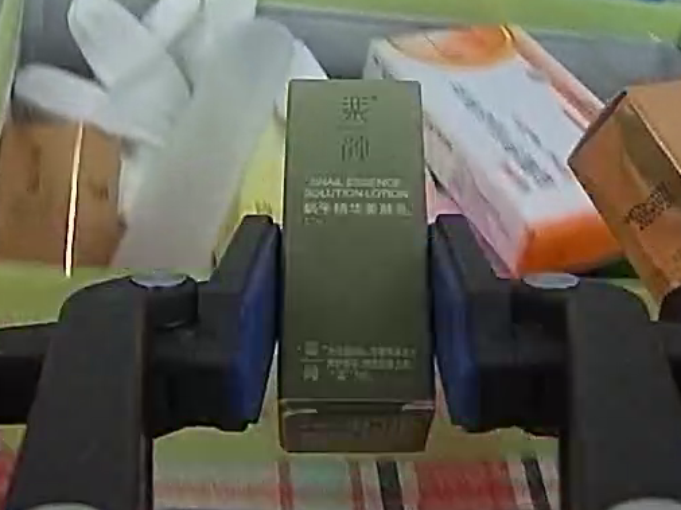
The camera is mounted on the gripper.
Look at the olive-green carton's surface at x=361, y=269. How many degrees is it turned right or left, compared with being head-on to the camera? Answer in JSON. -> {"direction": "left", "degrees": 1}
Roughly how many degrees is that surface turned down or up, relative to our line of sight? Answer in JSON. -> {"direction": "up", "degrees": 30}
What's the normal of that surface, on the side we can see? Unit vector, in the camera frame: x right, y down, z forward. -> x=-0.04, y=-0.51, z=-0.86
